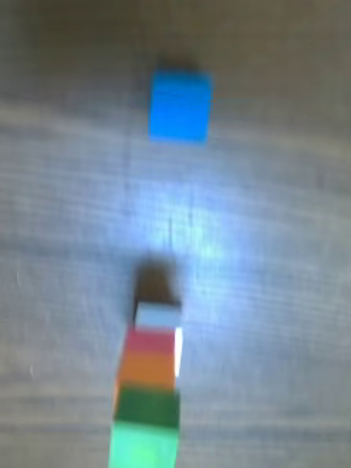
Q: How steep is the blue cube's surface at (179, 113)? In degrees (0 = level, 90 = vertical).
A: 3 degrees
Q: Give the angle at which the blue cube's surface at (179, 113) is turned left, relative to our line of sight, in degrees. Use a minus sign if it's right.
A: 2
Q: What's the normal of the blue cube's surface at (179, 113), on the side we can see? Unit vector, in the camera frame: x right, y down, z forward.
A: (-0.04, 0.26, -0.97)
